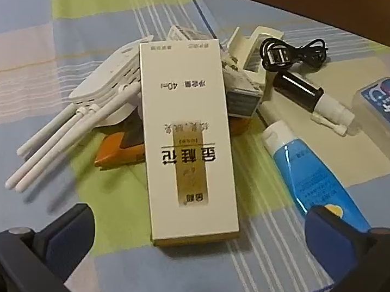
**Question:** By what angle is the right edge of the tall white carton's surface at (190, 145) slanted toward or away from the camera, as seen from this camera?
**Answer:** away by 5°

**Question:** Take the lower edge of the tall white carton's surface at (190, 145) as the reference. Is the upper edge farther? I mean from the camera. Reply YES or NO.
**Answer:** YES

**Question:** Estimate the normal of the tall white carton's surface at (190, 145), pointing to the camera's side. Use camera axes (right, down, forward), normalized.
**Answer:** (0.09, -0.14, -0.99)

